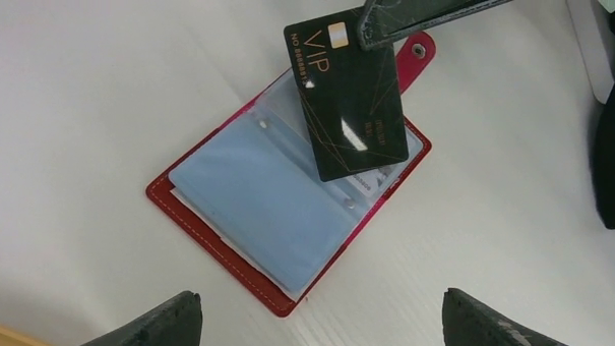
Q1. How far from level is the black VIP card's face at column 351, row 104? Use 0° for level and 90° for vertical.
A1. 44 degrees.

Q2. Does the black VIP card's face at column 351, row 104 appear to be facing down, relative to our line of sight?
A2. Yes.

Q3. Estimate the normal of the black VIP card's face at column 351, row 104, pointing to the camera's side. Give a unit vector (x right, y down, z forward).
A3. [0.02, 0.32, -0.95]

